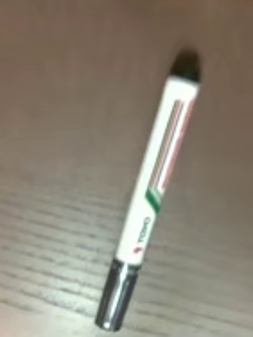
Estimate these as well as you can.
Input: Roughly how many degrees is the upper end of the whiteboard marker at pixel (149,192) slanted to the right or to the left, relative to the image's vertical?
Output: 17 degrees right.
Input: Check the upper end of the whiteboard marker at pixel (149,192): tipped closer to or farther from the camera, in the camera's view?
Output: Closer.
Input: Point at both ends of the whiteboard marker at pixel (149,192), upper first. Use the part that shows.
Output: (193,51) and (106,329)
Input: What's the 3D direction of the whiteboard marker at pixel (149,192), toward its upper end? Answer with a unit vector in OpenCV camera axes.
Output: [0.29, -0.95, -0.13]
